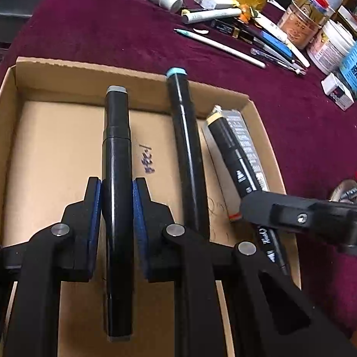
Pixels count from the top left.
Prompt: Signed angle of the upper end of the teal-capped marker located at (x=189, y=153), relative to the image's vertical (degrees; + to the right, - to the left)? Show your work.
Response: Ends: upper (x=175, y=67); lower (x=197, y=240)
Result: -7

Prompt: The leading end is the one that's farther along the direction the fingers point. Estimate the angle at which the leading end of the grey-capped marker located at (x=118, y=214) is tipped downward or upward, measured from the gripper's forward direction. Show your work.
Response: Ends: upper (x=117, y=85); lower (x=120, y=340)
Axis, lower to upper (right, down, forward): [-0.12, -0.94, 0.32]
Fingers: [-0.26, -0.48, 0.84]
Result: 41 deg upward

